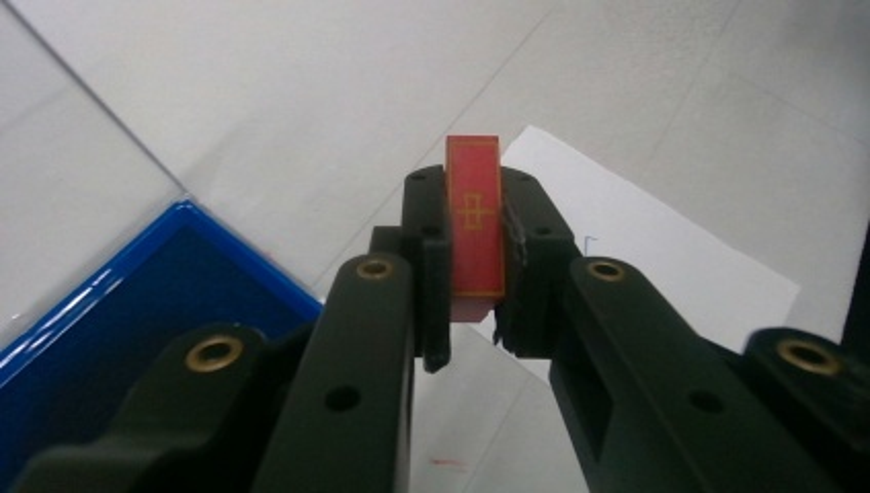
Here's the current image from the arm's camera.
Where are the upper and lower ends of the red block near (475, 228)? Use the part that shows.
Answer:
(469, 135) and (482, 321)
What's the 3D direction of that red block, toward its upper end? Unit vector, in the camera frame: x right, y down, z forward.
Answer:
(-0.05, -0.98, 0.19)
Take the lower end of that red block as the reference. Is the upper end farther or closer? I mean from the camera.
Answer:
farther
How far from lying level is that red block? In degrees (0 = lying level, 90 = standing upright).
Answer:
13°
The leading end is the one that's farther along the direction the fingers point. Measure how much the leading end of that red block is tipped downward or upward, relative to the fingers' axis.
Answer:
up by 62°
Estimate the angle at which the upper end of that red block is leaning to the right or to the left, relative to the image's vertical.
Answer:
left by 4°
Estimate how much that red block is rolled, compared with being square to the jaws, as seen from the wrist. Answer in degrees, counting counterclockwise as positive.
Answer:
3
